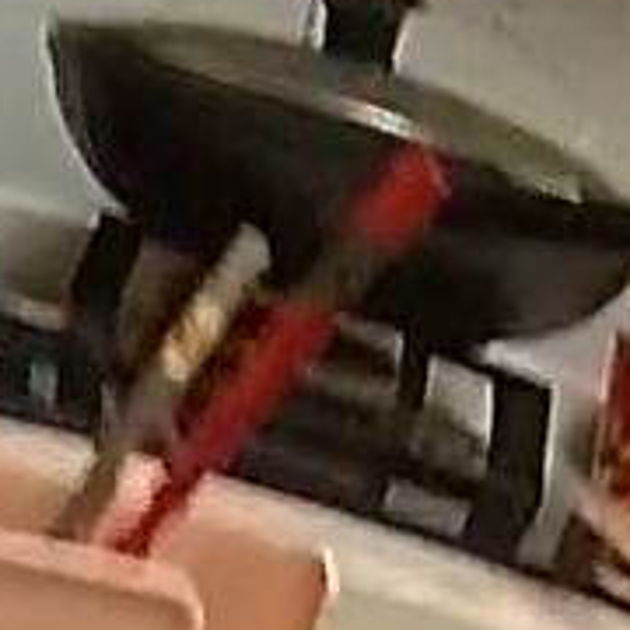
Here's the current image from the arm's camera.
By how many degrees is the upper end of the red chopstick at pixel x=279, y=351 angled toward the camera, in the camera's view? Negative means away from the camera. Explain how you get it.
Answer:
Ends: upper x=437, y=156; lower x=118, y=548
Axis, lower to upper (right, down, forward): [0.63, -0.78, 0.07]
Result: -3
